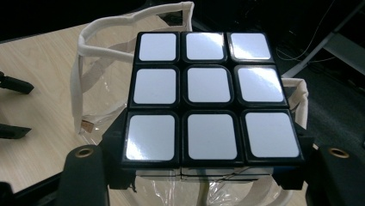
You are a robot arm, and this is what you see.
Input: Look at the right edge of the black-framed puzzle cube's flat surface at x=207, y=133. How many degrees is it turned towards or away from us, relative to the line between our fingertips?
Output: 0 degrees.
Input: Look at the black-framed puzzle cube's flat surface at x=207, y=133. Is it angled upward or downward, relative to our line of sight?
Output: Upward.
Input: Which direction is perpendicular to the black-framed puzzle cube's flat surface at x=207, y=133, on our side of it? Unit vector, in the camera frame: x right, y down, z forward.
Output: x=0.00, y=-0.46, z=-0.89
